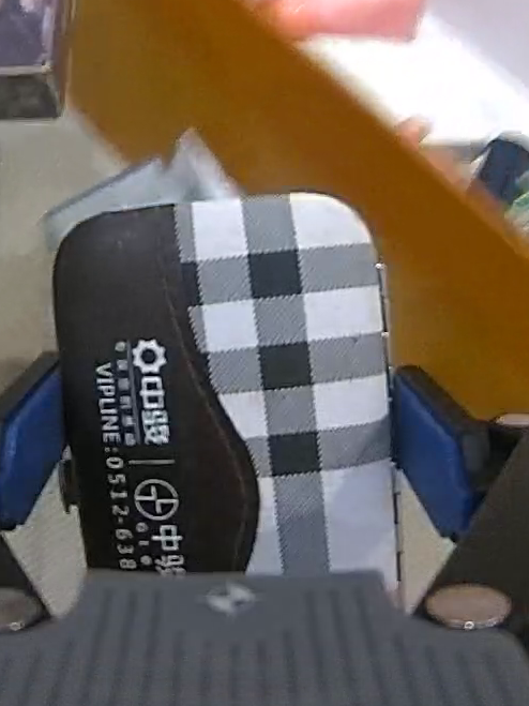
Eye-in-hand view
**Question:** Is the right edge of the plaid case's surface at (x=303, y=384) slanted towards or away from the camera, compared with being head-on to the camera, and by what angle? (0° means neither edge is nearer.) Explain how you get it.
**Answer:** Normal (right, down, forward): x=0.03, y=0.07, z=-1.00
Result: Away by 5°.

